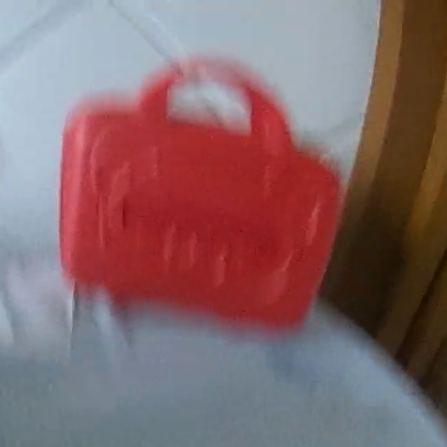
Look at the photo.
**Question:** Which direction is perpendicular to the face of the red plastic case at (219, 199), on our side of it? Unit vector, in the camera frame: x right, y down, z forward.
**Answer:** (0.21, 0.14, -0.97)

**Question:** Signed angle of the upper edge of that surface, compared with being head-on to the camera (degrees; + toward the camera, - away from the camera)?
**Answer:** 5

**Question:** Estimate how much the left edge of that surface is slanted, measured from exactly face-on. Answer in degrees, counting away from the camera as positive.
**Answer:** -12

